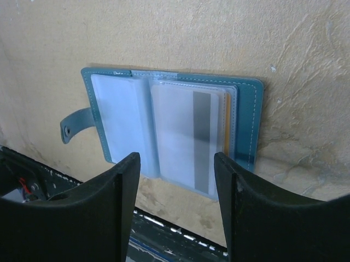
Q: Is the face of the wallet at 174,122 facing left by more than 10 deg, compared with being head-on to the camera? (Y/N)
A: Y
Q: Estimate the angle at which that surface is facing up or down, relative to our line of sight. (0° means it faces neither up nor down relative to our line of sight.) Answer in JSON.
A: {"direction": "down", "degrees": 24}
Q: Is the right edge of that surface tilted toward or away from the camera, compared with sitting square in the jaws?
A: toward
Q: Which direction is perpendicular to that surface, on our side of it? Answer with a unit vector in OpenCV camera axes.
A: x=-0.48, y=0.38, z=-0.79
